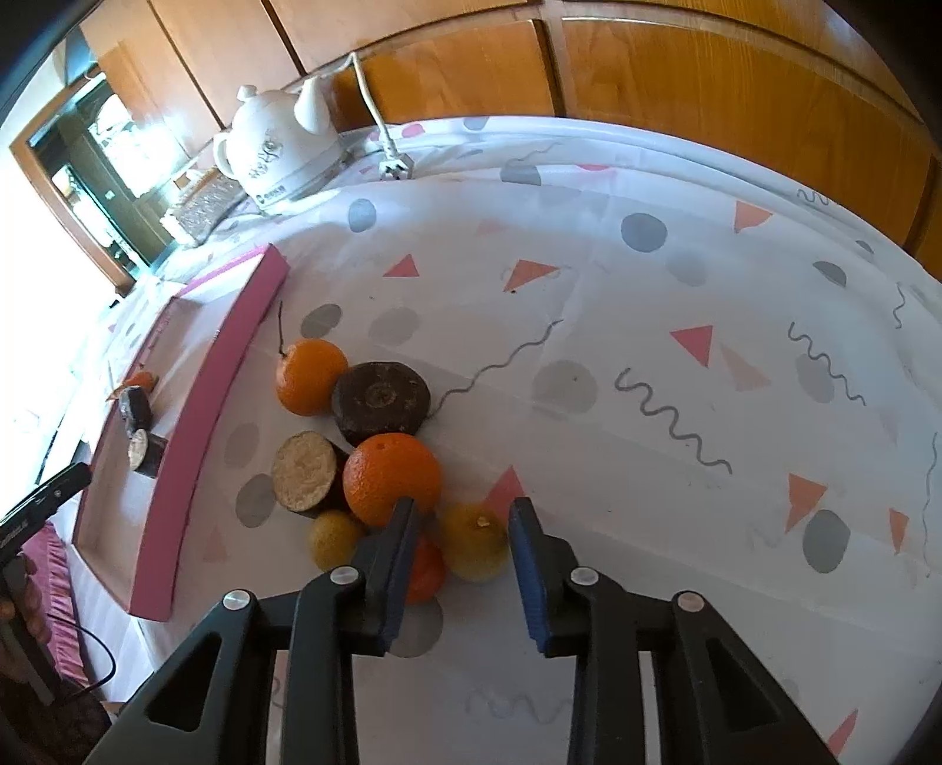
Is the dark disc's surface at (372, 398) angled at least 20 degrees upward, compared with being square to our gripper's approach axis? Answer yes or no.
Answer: Yes
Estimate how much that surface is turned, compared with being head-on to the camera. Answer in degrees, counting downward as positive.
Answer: -30
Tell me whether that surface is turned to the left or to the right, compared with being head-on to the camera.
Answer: Left
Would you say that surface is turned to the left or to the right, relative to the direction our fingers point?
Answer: Left
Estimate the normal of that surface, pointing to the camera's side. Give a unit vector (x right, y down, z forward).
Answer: x=-0.11, y=-0.52, z=-0.85
